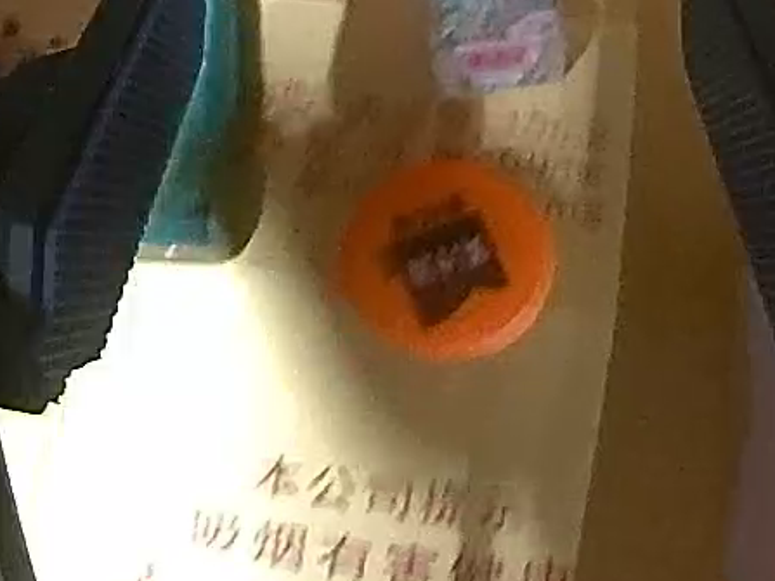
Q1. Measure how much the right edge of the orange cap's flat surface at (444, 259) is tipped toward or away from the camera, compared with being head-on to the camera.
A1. 5 degrees toward.

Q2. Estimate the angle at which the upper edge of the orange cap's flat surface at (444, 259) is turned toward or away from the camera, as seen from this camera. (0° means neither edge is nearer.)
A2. 6 degrees away.

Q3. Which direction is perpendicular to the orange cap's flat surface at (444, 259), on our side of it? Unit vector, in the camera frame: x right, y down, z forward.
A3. x=-0.14, y=-0.07, z=-0.99

